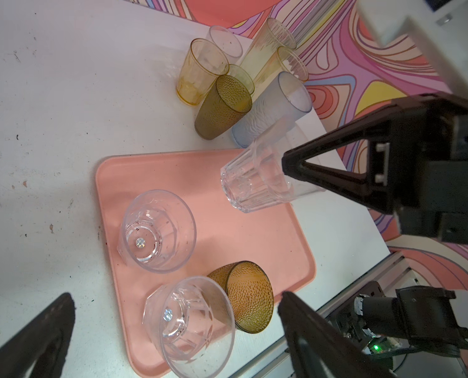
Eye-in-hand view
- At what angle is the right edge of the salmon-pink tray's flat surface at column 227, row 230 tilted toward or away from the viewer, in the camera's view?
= 38° away
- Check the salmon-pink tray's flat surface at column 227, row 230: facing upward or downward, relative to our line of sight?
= up
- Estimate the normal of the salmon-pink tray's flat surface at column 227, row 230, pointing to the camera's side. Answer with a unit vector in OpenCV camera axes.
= [0.61, -0.38, -0.69]
